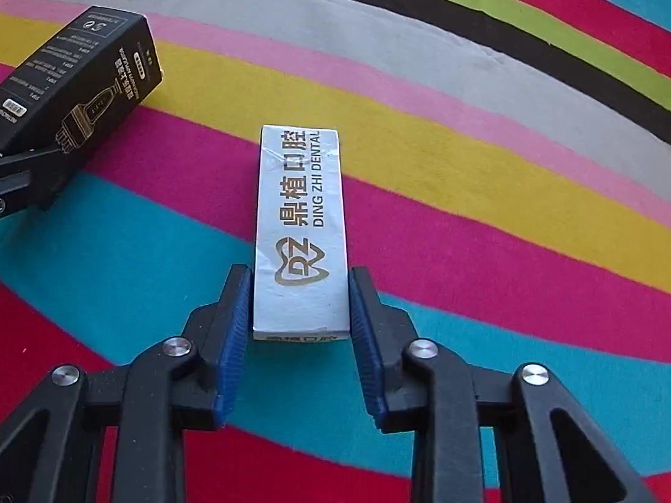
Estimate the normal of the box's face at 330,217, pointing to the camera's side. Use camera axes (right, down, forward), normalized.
[0.17, -0.43, -0.89]

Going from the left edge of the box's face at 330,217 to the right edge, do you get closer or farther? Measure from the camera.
farther

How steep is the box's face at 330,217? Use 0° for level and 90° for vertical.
7 degrees

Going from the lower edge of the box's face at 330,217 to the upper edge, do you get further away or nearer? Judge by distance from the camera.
further away

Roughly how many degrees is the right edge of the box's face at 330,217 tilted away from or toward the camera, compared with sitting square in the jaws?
away by 5 degrees

